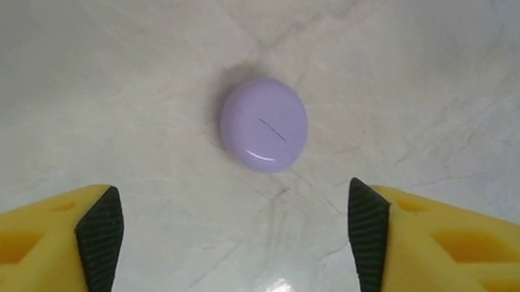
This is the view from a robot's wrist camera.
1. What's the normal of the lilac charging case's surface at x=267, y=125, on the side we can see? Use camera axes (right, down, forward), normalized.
(0.46, -0.07, -0.88)
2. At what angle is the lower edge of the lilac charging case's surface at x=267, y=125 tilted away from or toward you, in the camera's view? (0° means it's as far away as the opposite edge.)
7° toward me
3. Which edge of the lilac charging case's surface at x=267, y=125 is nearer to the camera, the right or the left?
the left edge
